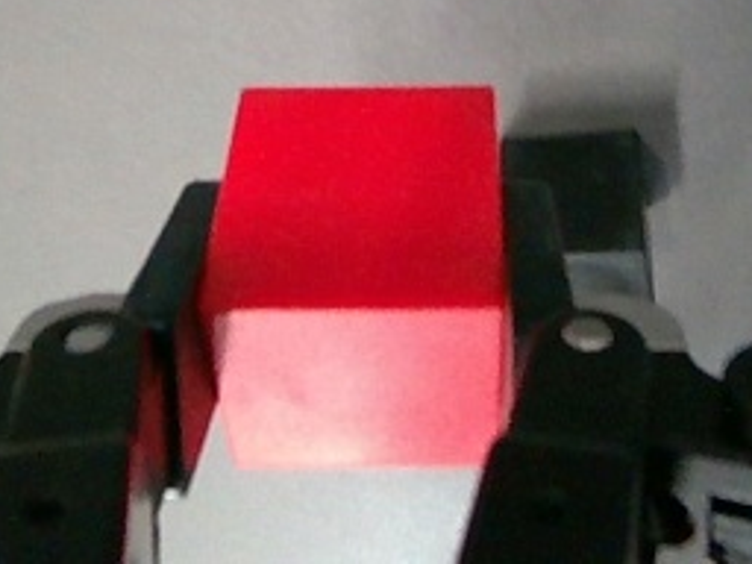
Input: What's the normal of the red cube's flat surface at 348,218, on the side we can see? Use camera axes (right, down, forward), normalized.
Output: [-0.04, -0.59, -0.81]
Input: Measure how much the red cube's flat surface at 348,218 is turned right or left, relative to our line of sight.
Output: 4 deg left
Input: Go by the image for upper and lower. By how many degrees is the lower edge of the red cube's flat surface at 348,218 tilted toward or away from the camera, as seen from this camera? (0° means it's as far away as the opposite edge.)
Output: 39 deg toward the camera
